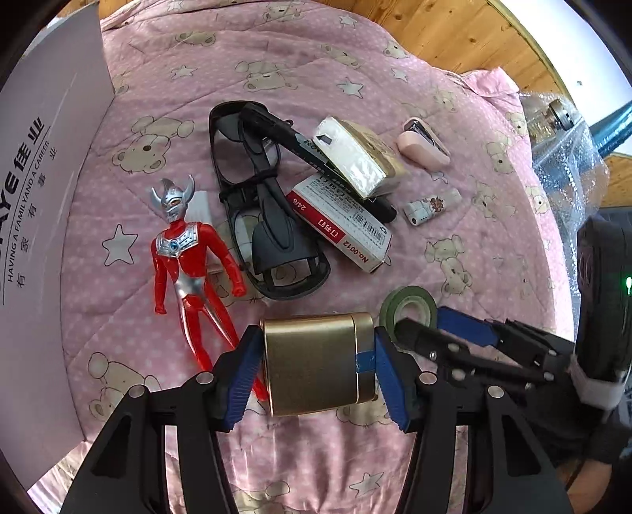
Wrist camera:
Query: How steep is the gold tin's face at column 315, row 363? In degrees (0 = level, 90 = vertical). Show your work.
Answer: Normal (right, down, forward): x=0.15, y=-0.18, z=-0.97
Up: x=0.29, y=-0.24, z=-0.93
Result: 9 degrees
